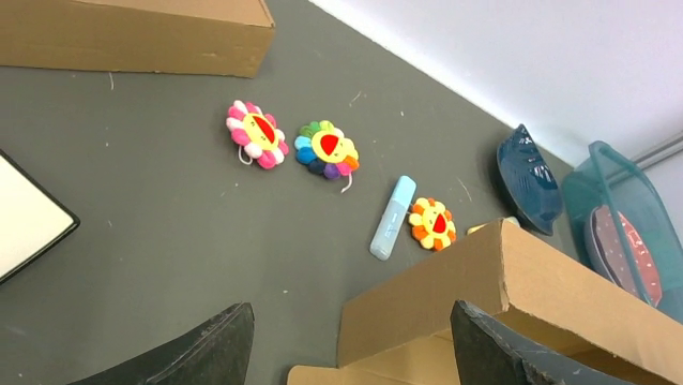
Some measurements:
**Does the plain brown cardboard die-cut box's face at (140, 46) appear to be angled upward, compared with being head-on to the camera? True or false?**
false

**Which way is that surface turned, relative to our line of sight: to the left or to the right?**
right

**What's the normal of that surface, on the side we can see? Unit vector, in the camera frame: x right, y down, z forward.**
(0.46, 0.82, -0.34)

